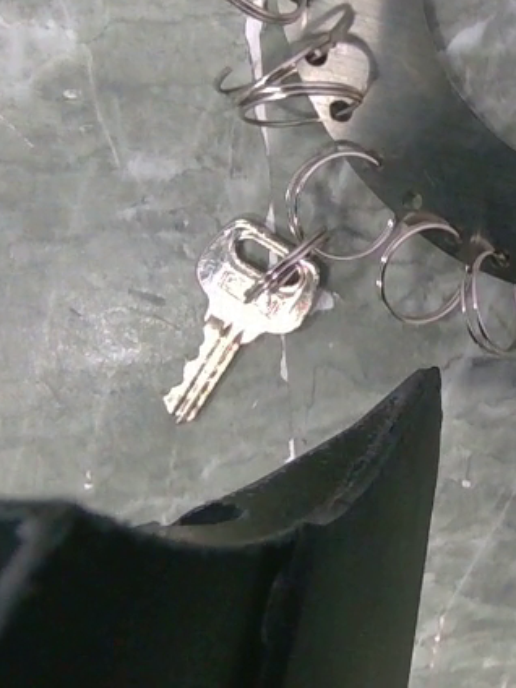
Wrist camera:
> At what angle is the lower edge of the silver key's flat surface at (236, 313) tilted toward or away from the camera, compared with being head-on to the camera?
23° away.
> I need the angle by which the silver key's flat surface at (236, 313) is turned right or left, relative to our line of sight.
20° left.
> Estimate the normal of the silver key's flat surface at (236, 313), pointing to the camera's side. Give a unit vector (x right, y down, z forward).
(-0.29, 0.41, -0.86)
